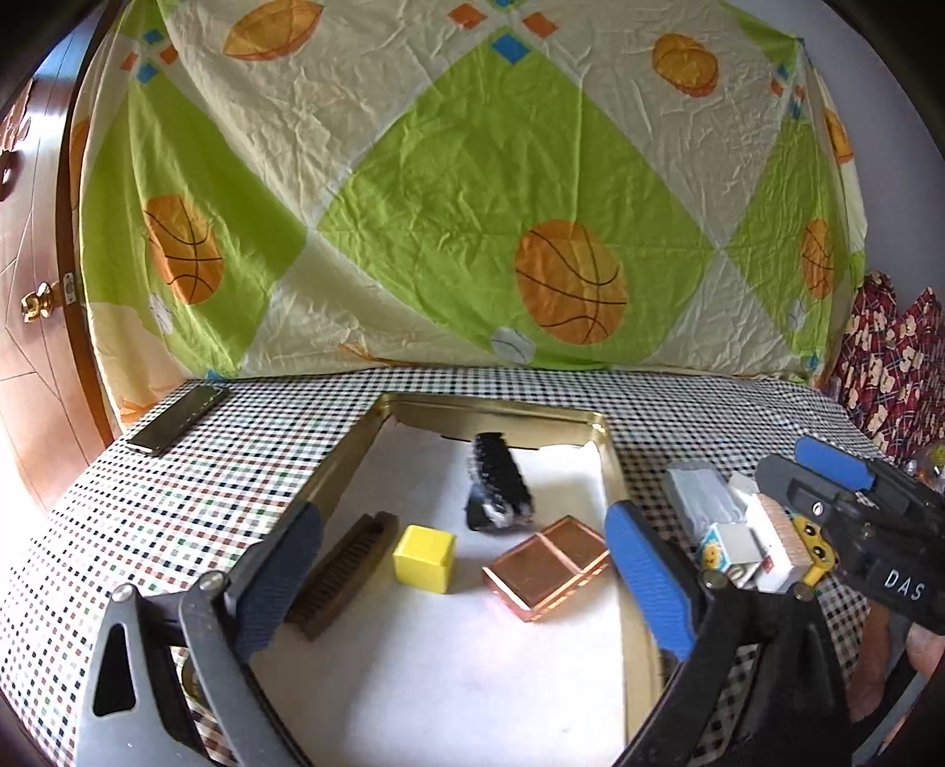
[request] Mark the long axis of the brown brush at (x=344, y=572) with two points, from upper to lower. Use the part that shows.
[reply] (x=390, y=511) and (x=298, y=631)
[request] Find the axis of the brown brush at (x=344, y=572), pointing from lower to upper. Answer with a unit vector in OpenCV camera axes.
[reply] x=0.33, y=-0.40, z=0.86
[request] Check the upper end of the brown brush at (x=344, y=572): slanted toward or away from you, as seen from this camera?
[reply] away
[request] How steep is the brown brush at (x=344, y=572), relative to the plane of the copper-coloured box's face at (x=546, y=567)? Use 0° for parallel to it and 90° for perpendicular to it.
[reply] 0 degrees
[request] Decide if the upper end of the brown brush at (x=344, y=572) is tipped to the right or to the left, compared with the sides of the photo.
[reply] right
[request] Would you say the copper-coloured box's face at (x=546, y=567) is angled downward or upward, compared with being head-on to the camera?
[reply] up
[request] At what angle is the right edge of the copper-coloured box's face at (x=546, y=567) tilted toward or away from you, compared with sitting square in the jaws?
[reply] 1 degree toward
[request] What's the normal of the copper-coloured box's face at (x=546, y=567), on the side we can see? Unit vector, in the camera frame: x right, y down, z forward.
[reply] x=0.01, y=-0.91, z=-0.42
